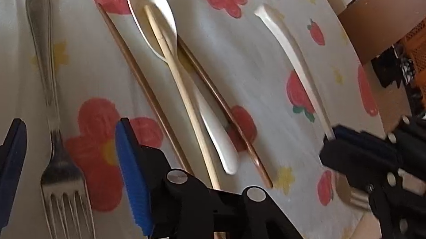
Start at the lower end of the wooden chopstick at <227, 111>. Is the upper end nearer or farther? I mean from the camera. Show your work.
Ends: upper <174, 38>; lower <272, 187>
Axis, lower to upper (right, down, forward): [-0.57, -0.81, -0.16]
Result: nearer
